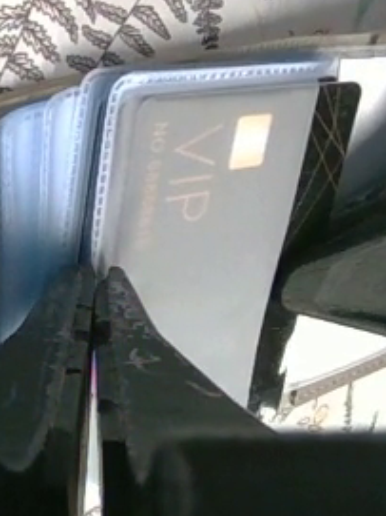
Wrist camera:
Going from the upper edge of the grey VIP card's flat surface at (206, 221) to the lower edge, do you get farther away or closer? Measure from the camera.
farther away
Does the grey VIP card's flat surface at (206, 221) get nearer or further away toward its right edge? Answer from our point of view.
further away
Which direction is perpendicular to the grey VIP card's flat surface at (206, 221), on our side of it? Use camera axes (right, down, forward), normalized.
[0.60, 0.43, -0.67]
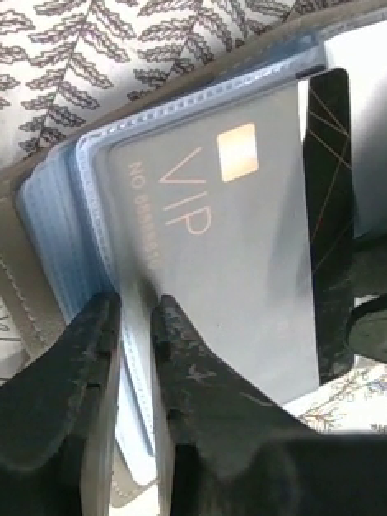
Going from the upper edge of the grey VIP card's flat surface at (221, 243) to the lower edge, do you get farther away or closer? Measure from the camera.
farther away
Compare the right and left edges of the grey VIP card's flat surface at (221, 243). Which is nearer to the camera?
the left edge
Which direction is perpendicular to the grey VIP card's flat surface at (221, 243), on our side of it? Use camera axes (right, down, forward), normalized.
[0.46, 0.45, -0.77]
